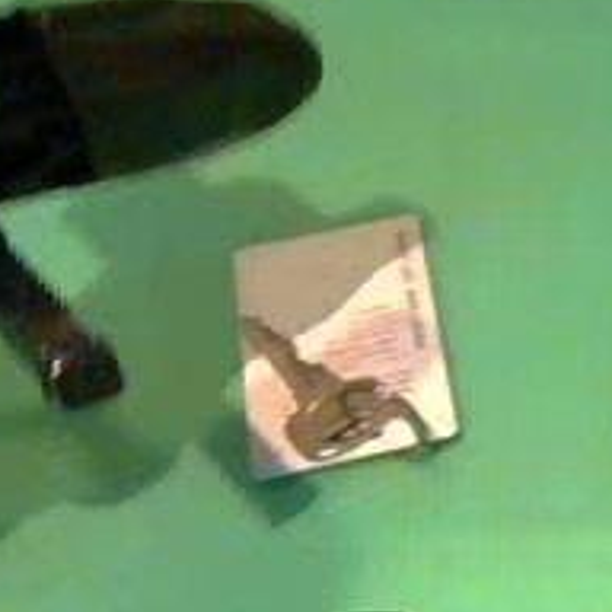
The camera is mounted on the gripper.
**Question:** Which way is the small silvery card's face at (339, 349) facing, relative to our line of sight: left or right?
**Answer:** left

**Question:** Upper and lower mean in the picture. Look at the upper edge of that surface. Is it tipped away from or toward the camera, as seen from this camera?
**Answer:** away

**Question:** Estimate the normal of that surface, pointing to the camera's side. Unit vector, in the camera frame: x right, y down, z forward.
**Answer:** x=-0.27, y=-0.66, z=-0.70

